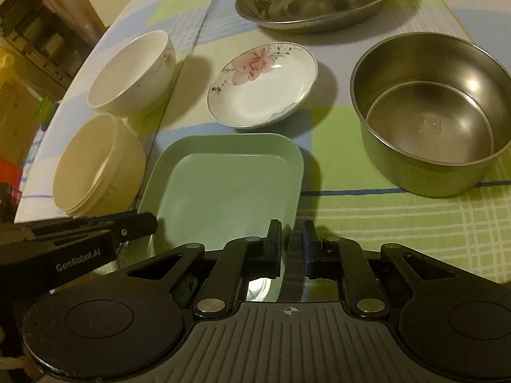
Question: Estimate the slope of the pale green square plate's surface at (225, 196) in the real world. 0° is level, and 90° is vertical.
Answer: 0 degrees

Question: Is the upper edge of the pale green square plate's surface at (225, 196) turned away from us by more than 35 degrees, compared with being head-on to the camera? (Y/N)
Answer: N

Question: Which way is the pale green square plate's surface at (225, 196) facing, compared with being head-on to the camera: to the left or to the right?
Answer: Left

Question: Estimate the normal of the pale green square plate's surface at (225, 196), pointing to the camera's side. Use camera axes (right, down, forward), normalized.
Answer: [-0.38, -0.38, -0.84]

